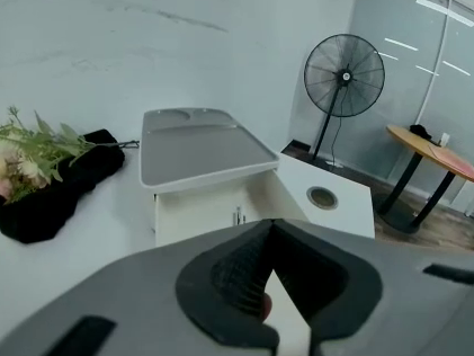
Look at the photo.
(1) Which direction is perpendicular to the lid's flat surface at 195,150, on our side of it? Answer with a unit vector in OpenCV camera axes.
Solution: [0.11, -0.77, -0.63]
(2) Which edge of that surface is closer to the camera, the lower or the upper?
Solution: Lower.
